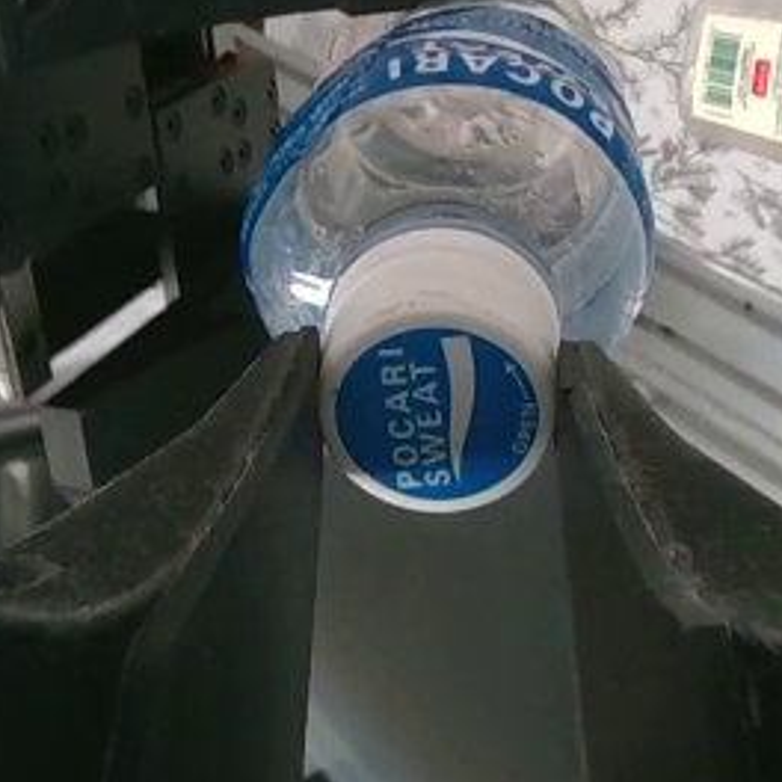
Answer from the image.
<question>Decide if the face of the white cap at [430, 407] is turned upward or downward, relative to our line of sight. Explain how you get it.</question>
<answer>Normal (right, down, forward): (-0.07, 0.50, -0.86)
Result: down</answer>
